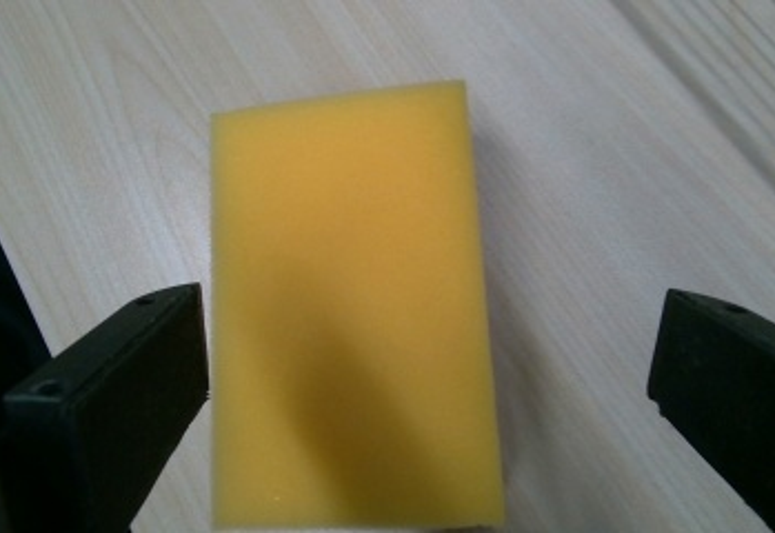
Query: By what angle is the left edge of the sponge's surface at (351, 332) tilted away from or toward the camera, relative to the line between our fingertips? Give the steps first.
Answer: Normal (right, down, forward): x=-0.12, y=-0.15, z=-0.98
Line between the fingertips: x=1.00, y=0.01, z=0.02
Result: Away by 8 deg
